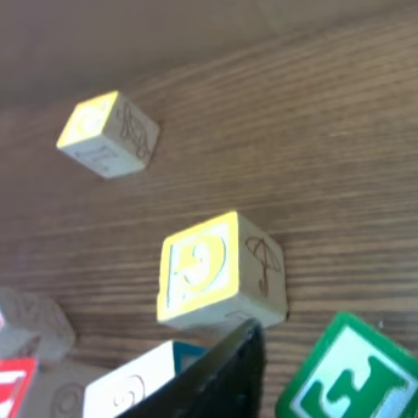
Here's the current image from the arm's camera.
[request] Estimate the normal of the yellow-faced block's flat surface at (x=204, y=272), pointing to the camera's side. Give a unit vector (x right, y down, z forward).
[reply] [-0.60, -0.46, -0.65]
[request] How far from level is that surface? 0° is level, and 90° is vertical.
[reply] 1 degree
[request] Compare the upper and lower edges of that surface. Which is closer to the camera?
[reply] the lower edge
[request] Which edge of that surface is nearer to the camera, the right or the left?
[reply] the right edge
